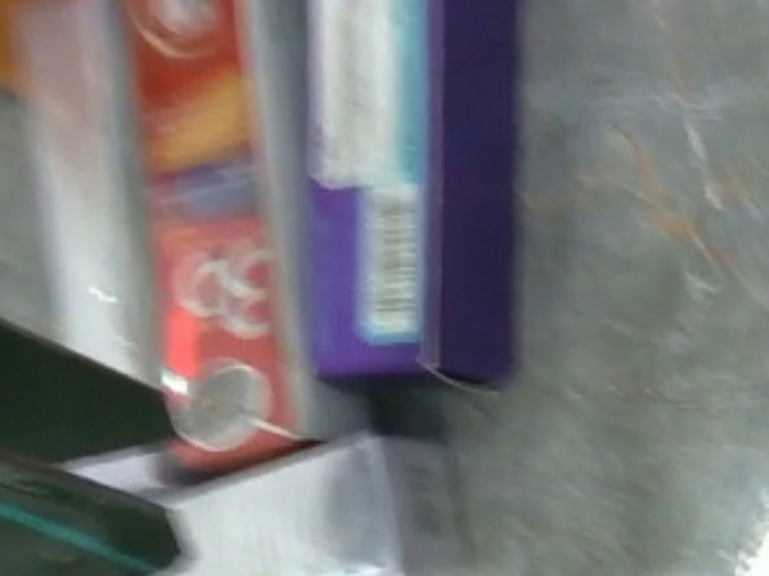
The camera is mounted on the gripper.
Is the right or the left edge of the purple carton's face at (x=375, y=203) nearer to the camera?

the right edge

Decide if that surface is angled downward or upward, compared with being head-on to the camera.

upward

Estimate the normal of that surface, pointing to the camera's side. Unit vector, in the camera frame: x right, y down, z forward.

x=-0.63, y=-0.20, z=-0.75

